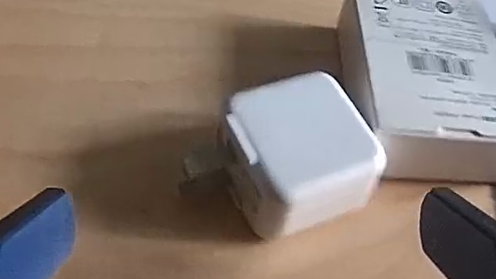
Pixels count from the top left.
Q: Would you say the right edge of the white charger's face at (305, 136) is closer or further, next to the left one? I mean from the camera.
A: Further
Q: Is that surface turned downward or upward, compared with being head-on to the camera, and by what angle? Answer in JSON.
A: {"direction": "up", "degrees": 35}
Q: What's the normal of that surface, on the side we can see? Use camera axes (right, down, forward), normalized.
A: x=0.12, y=-0.56, z=-0.82
